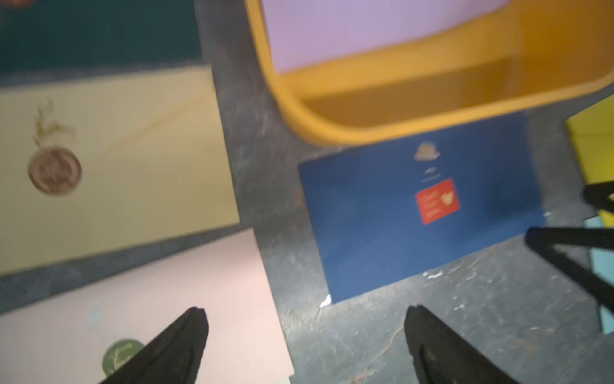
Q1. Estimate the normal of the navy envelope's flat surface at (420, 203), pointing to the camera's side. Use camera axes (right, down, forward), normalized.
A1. (0.17, -0.01, -0.99)

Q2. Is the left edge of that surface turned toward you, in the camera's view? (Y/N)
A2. Y

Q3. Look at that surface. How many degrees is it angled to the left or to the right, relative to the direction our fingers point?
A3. 10 degrees right

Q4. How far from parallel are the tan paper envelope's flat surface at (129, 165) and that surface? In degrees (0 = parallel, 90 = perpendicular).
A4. 0 degrees

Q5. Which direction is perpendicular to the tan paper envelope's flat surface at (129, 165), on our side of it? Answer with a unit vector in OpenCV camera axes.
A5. (0.17, -0.01, -0.99)

